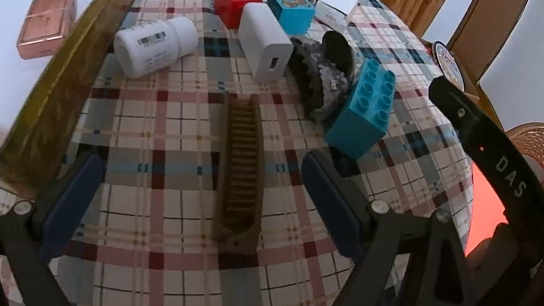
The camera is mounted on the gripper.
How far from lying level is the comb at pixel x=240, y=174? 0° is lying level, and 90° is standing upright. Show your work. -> Ends: upper x=242, y=93; lower x=236, y=254
Axis, lower to upper (right, down, forward): x=-0.05, y=-0.89, z=0.45
Up: x=0.28, y=-0.43, z=-0.86
Result: 1°
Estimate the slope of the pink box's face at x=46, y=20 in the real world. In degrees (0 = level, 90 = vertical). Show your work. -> Normal (right, down, forward): x=0.32, y=-0.42, z=-0.85
Up: x=0.28, y=-0.43, z=-0.86
Result: 3°
